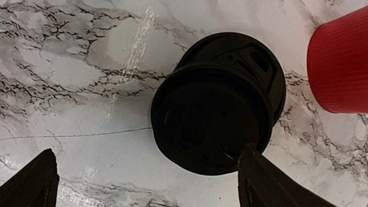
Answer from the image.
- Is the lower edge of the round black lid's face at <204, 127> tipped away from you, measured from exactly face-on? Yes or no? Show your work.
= Normal (right, down, forward): [-0.25, 0.38, -0.89]
Result: Yes.
